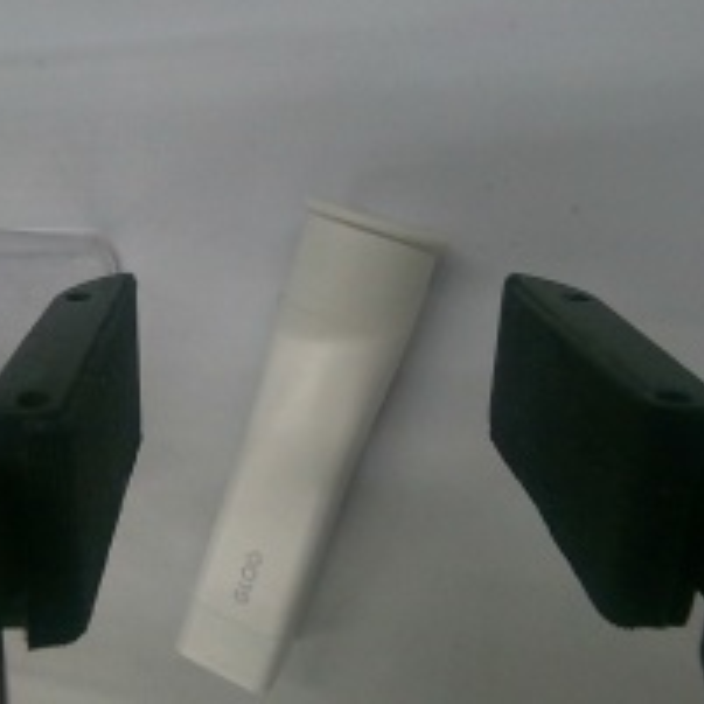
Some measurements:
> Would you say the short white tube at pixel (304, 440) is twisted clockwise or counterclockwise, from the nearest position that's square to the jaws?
CW
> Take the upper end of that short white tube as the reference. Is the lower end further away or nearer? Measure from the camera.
Further away
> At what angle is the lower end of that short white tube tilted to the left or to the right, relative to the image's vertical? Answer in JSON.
{"direction": "left", "degrees": 19}
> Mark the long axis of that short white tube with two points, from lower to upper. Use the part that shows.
(224, 679) and (377, 221)
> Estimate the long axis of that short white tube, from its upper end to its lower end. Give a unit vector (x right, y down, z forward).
[-0.32, 0.93, 0.17]
